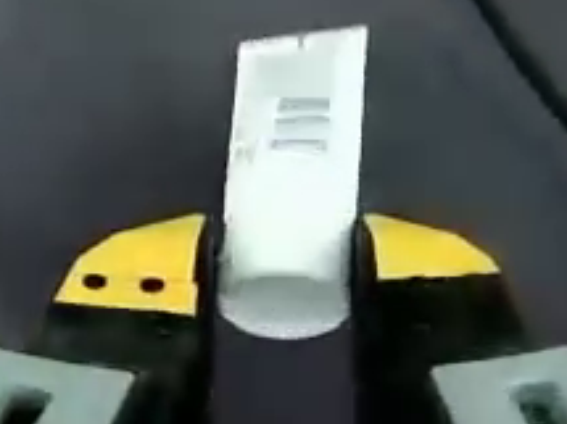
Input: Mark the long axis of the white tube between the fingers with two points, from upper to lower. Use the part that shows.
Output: (310,24) and (279,339)
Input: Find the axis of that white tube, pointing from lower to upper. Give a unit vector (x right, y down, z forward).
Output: [0.10, -0.95, 0.31]
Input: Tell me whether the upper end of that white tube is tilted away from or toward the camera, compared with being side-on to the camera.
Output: Away
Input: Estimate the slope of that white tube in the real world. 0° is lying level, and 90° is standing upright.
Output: 2°
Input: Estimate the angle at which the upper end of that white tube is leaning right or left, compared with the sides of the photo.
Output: Right by 6°
